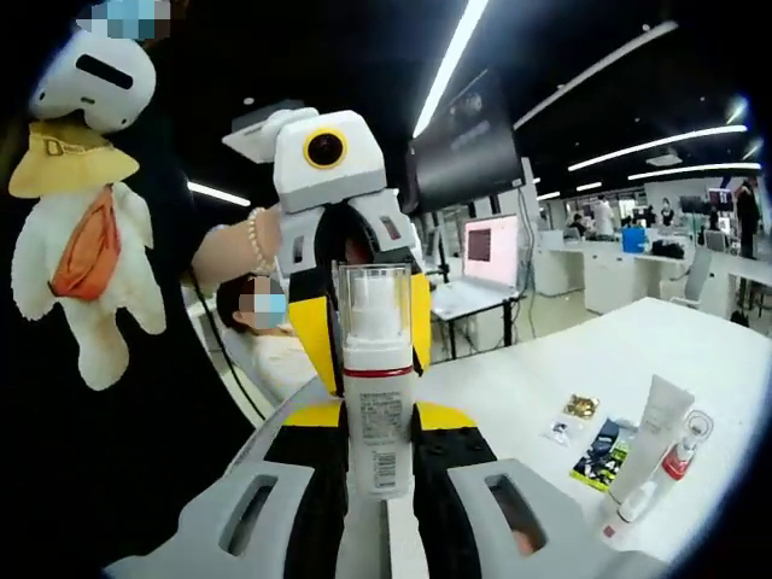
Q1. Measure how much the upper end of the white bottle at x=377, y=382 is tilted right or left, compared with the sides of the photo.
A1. 3 degrees left

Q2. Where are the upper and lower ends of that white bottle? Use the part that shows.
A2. x=372, y=264 and x=384, y=498

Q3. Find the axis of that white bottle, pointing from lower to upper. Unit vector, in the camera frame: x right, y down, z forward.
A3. [-0.05, -0.99, 0.09]

